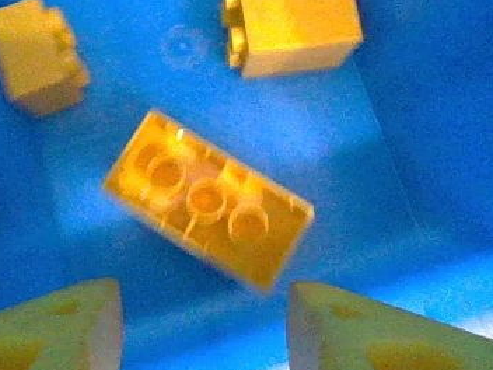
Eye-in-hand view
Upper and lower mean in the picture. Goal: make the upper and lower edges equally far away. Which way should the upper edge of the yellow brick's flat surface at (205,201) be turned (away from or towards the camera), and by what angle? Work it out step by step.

Normal (right, down, forward): x=0.07, y=-0.07, z=-0.99
Result: turn it towards the camera by 2 degrees

